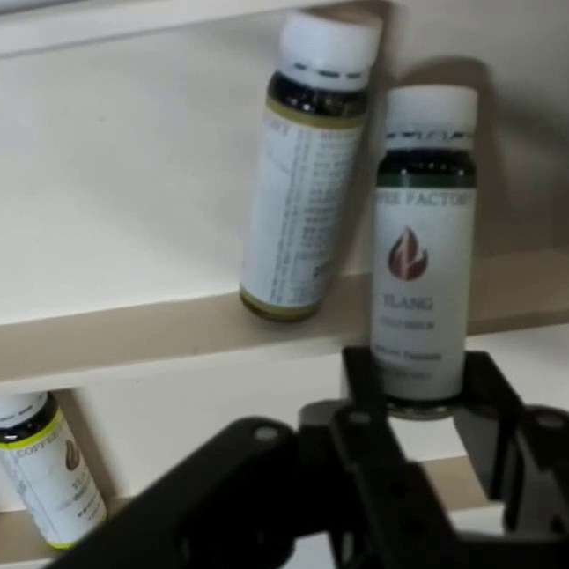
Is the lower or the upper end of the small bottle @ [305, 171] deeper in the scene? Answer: lower
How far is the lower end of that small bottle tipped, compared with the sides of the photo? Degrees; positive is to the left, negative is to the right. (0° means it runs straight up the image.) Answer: 11
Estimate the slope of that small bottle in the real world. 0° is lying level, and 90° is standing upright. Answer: 2 degrees
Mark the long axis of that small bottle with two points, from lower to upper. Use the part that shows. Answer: [276, 320] and [338, 5]
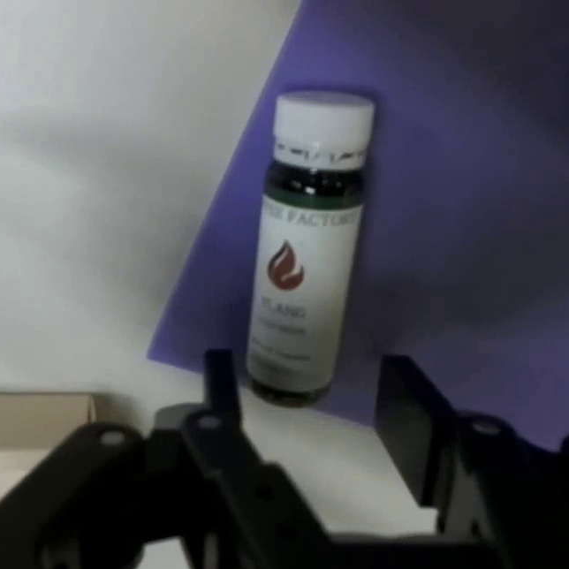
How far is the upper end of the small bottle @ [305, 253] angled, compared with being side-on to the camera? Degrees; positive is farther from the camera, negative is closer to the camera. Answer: -18
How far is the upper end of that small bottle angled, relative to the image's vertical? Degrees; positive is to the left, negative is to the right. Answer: -6
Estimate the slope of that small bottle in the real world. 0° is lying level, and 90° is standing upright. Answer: 6 degrees
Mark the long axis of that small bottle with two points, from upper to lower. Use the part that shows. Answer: [324, 92] and [288, 406]
